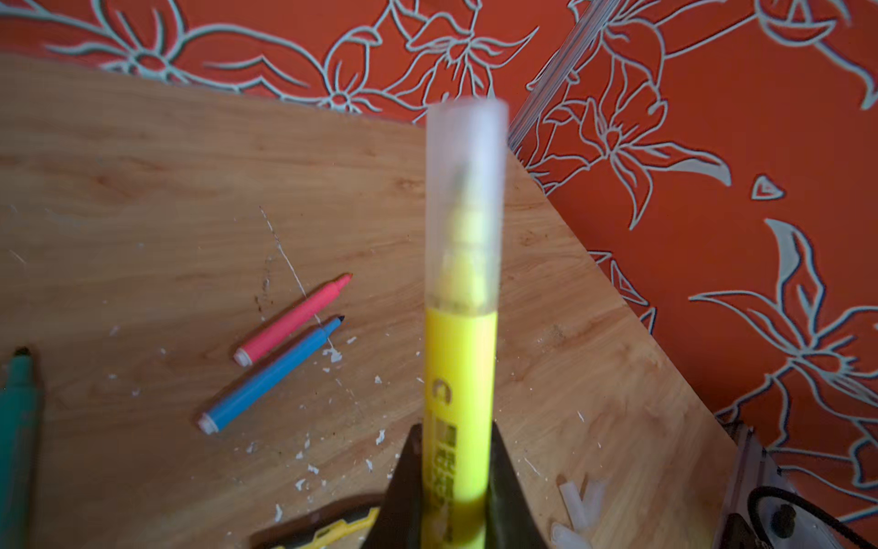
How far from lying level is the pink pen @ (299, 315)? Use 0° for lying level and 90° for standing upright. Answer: 1 deg.
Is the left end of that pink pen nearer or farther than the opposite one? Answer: Nearer.
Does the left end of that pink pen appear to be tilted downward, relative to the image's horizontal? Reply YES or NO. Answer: YES
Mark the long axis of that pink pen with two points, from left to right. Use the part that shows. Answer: (238, 363) and (351, 274)
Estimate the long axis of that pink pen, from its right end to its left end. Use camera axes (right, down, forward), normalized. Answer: x=-0.49, y=0.51, z=-0.71
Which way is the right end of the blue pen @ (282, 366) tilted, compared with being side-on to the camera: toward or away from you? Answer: Away.
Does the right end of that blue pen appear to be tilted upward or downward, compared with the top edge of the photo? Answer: Up.
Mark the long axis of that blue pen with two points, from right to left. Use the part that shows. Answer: (343, 316) and (203, 430)
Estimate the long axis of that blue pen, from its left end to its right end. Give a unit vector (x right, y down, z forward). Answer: x=0.51, y=-0.47, z=0.72
